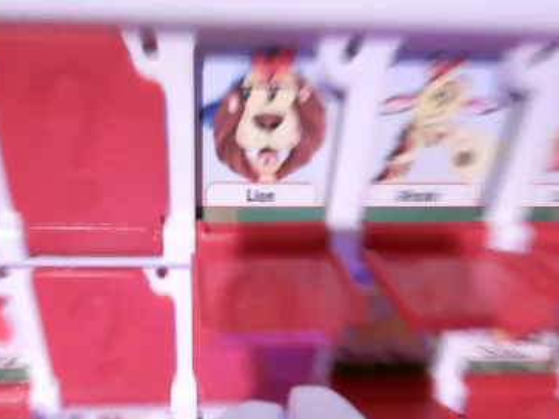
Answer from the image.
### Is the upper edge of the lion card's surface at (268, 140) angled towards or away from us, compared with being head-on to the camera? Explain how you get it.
Normal (right, down, forward): [0.15, 0.44, -0.88]
Result: Towards us.

